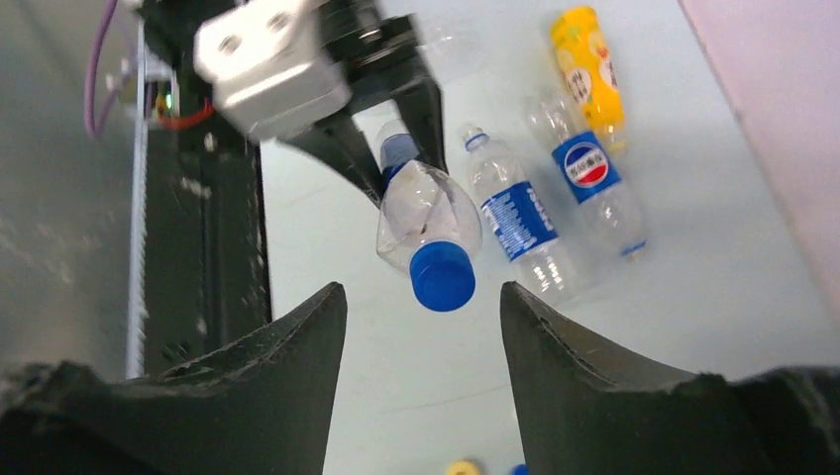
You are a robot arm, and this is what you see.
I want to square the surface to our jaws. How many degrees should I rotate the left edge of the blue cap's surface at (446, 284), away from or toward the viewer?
Turn it away from the viewer by 5 degrees.
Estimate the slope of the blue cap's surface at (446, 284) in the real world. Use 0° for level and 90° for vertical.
39 degrees.
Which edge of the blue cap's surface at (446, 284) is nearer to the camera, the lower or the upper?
Upper.
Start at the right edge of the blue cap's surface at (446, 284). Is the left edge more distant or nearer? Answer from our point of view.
Nearer.
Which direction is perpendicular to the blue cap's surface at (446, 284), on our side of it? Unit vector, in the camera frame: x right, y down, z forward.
[0.08, 0.32, -0.95]
